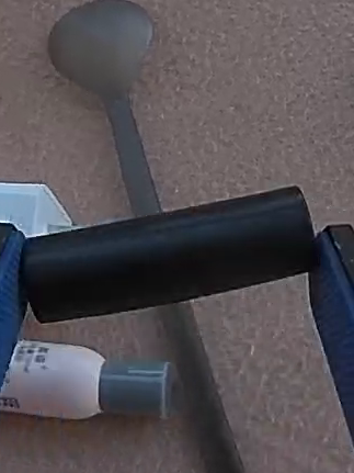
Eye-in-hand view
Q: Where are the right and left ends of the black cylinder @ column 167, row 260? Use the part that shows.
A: column 313, row 227 and column 20, row 287
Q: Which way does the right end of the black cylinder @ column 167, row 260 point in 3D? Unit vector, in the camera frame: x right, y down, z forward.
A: (0.98, -0.21, -0.03)
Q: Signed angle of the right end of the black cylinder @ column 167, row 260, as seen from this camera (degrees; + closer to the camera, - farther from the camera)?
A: 3
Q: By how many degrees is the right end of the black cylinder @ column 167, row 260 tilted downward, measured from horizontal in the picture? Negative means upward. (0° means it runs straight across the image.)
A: -12
